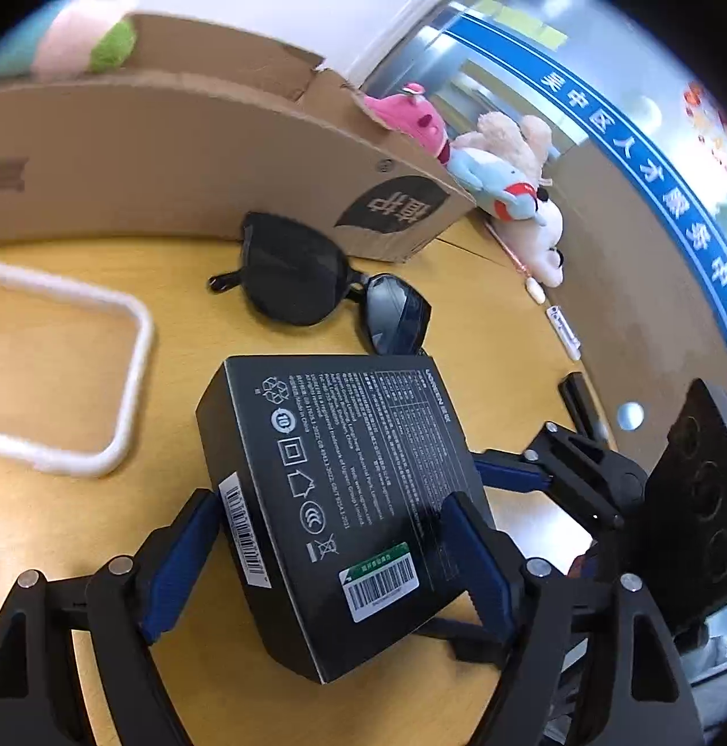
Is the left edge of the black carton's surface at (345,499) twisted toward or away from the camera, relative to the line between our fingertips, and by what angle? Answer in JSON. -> {"direction": "toward", "degrees": 30}
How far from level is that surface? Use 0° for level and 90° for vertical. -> 3°
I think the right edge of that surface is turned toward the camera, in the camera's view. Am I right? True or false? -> false
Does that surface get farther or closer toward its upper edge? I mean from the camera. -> farther
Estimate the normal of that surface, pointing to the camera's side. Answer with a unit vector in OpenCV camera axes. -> x=0.58, y=-0.42, z=-0.70
